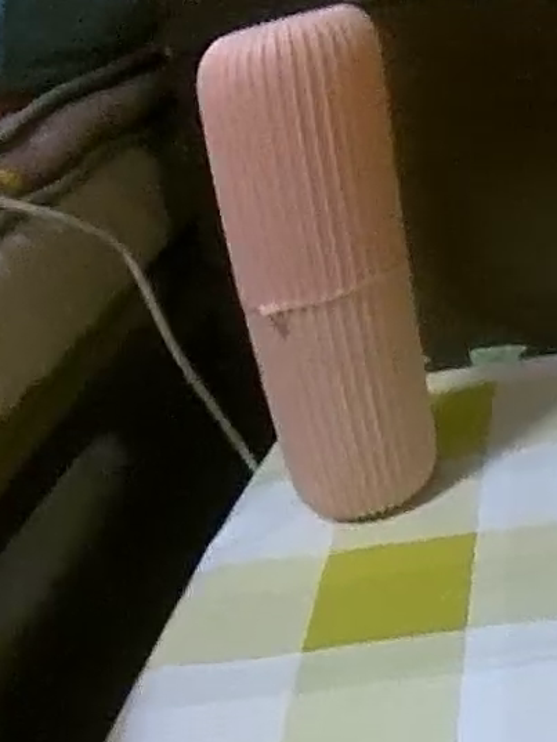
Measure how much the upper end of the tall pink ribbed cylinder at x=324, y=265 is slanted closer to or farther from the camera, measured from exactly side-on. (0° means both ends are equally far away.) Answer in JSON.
{"direction": "closer", "degrees": 19}
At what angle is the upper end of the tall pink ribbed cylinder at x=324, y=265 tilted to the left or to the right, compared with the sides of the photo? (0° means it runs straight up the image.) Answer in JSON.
{"direction": "left", "degrees": 11}
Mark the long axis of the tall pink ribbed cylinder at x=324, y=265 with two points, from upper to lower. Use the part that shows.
x=282, y=18 and x=382, y=517
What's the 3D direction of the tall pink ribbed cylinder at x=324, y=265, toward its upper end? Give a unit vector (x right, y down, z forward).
[-0.28, -0.88, -0.39]
